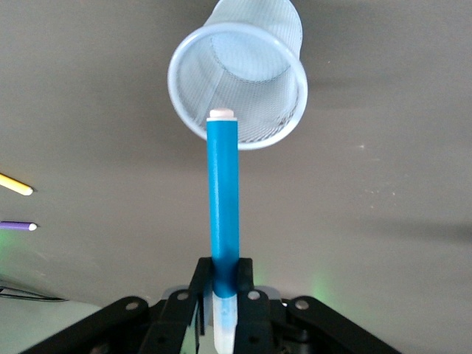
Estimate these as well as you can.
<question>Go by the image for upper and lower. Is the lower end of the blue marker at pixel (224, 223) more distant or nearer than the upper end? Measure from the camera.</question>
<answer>more distant</answer>
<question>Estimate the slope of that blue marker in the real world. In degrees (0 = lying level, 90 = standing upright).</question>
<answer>32°</answer>
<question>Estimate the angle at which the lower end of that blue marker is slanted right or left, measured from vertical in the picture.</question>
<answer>right by 1°</answer>
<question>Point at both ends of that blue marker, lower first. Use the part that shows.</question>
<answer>(227, 353) and (221, 108)</answer>
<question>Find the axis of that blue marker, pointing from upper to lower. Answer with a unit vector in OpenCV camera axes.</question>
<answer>(0.01, 0.98, 0.21)</answer>
